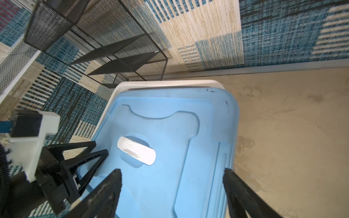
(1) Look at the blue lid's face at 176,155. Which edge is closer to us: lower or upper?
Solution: Lower
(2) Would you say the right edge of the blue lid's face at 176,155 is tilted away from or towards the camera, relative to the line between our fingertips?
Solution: Towards
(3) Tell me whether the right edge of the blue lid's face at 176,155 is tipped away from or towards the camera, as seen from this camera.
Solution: Towards
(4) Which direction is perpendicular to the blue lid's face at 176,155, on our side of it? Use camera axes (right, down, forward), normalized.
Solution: (-0.50, -0.40, -0.77)
